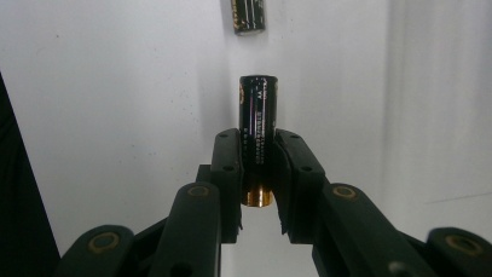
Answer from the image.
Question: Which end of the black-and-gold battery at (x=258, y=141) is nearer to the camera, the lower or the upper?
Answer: the upper end

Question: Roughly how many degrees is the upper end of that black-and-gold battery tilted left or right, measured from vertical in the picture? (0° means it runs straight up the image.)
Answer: right by 3°

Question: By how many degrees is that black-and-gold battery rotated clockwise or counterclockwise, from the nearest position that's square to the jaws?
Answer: clockwise by 2°

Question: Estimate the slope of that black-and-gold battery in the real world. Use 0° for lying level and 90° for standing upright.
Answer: 1°

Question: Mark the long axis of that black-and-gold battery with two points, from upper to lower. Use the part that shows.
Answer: (x=261, y=75) and (x=254, y=206)

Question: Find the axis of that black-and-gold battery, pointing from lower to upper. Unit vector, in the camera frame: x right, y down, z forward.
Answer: (0.04, -0.97, -0.23)

